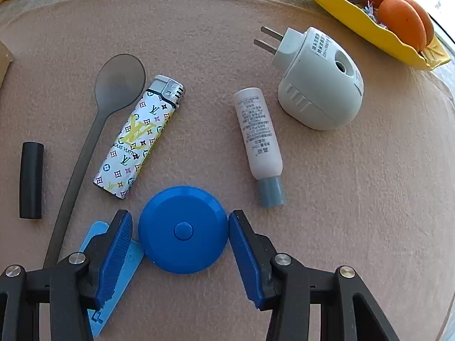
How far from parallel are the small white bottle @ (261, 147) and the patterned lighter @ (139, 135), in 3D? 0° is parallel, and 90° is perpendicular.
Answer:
41°.
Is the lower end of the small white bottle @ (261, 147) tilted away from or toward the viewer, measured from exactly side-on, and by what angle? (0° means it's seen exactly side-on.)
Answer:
5° toward.
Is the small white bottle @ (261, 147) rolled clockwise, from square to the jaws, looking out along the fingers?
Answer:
Nope.
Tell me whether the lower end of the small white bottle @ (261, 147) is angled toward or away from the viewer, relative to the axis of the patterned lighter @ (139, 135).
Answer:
Away.
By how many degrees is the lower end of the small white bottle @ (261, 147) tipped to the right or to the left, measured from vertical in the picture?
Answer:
14° right.
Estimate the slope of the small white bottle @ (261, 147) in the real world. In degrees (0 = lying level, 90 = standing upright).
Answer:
6°.
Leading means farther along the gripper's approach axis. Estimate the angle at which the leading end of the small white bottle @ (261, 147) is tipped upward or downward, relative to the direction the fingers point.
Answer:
68° up.
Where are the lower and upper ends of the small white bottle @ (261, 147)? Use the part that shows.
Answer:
(274, 207) and (244, 88)
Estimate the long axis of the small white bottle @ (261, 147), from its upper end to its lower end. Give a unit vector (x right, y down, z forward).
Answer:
x=0.22, y=0.98, z=-0.02
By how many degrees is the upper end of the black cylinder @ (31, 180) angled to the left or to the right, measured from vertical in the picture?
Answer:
2° right.
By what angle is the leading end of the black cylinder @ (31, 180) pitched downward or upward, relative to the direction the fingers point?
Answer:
63° up.
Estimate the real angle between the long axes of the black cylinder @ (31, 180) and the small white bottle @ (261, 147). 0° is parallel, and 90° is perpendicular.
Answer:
10°.
